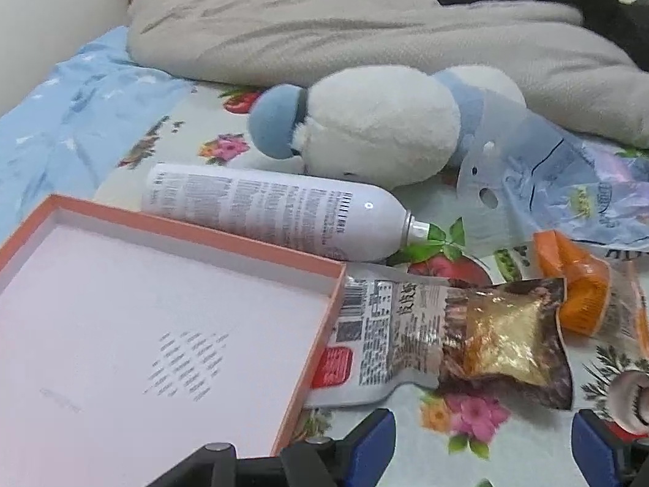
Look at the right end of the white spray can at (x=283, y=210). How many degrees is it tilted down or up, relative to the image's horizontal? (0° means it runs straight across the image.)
11 deg down
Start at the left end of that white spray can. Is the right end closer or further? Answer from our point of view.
Closer
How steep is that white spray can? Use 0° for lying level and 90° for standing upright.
2 deg
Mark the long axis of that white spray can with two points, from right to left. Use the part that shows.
(x=425, y=239) and (x=143, y=186)
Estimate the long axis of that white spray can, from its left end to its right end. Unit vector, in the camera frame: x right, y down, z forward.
[0.97, 0.20, -0.16]
